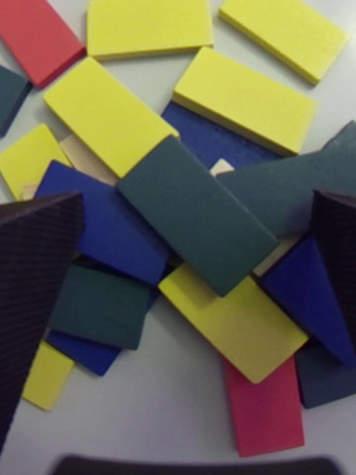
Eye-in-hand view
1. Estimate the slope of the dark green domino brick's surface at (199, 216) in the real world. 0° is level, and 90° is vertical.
0 degrees.
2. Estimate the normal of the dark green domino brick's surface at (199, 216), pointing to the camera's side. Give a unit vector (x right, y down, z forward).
x=-0.04, y=0.01, z=-1.00
